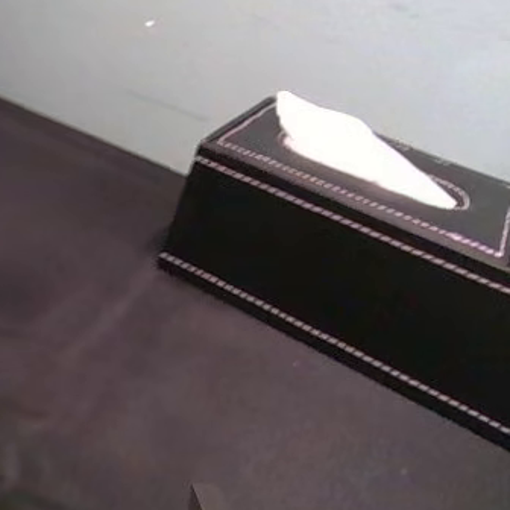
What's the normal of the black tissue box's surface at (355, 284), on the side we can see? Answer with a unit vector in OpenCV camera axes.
(-0.34, 0.41, -0.85)
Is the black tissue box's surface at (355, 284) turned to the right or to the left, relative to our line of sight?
to the left
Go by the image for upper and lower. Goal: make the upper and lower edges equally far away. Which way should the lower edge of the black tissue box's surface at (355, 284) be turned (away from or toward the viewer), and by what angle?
turn it 27° toward the viewer
